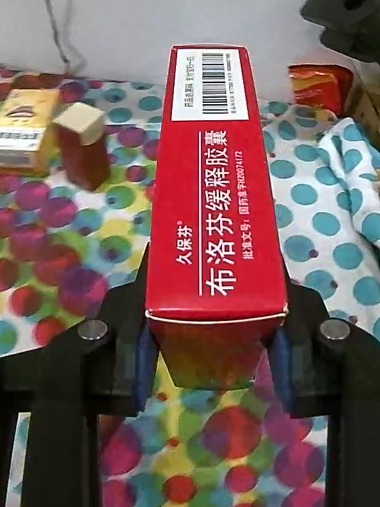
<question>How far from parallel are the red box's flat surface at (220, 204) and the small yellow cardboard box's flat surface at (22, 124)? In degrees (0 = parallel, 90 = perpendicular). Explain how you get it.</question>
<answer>Normal (right, down, forward): [-0.04, -0.49, -0.87]
Other normal: [0.08, -0.53, -0.84]
Result: 7°</answer>
